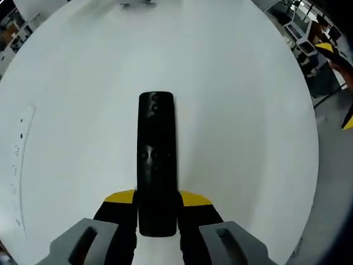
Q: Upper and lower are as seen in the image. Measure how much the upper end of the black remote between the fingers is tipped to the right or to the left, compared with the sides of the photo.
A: 0 degrees
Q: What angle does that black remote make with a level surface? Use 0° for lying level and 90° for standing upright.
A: 1 degree
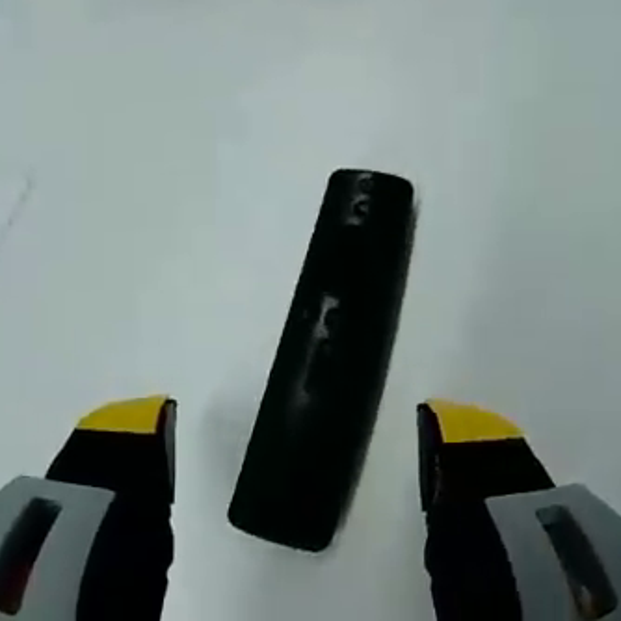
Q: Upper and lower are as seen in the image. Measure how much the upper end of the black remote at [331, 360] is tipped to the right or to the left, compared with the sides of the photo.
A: 15 degrees right
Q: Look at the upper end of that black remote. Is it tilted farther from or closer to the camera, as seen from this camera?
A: farther
